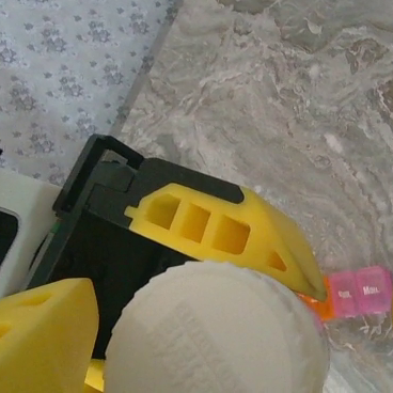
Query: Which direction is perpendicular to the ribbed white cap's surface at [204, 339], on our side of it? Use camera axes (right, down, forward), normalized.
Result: [-0.31, -0.23, -0.92]
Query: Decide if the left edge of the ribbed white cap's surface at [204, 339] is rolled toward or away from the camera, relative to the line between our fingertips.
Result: Away.
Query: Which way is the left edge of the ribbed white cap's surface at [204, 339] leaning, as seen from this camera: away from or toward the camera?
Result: Away.
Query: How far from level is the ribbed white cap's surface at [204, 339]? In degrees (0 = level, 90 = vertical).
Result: 25 degrees.
